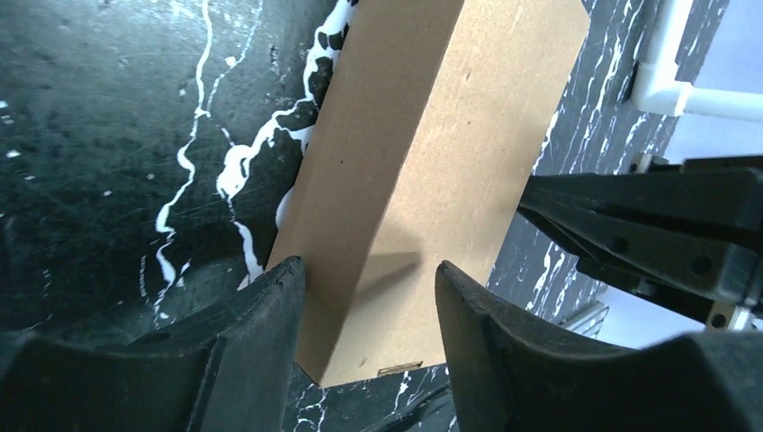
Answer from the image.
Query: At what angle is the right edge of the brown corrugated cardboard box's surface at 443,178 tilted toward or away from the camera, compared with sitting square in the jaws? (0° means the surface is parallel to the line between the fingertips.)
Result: Away from the camera by 42 degrees.
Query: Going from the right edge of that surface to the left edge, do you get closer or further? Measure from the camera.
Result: Closer.
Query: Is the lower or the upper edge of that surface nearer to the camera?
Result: The upper edge.
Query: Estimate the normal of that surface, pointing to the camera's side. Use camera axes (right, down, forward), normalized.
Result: (0.68, 0.34, -0.65)
